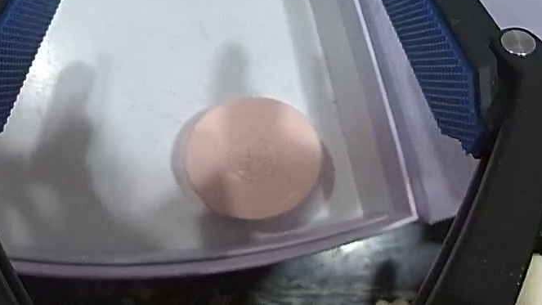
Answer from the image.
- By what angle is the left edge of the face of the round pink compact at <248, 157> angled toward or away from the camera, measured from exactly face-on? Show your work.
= Normal (right, down, forward): [0.08, -0.13, -0.99]
Result: toward by 3°
